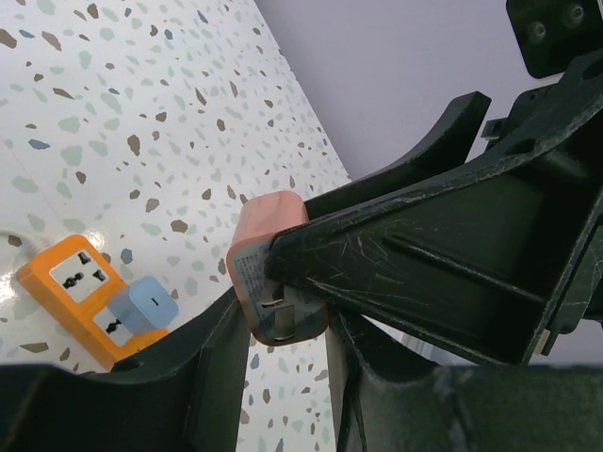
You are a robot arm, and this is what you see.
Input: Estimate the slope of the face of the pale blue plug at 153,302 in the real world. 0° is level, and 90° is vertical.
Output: 1°
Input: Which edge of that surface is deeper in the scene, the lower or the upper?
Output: upper
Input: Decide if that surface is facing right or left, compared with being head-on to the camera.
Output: right
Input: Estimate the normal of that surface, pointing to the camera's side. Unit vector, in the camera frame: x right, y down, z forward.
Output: (0.73, -0.28, -0.63)
